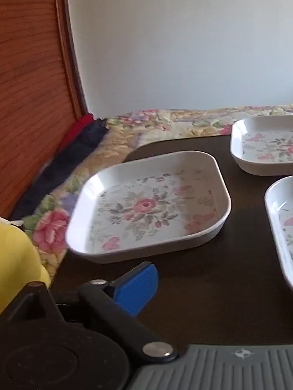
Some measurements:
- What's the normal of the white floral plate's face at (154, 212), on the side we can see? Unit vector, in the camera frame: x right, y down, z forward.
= [-0.24, -0.82, -0.52]
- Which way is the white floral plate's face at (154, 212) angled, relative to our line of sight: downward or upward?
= Up
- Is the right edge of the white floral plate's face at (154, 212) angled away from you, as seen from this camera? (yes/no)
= No
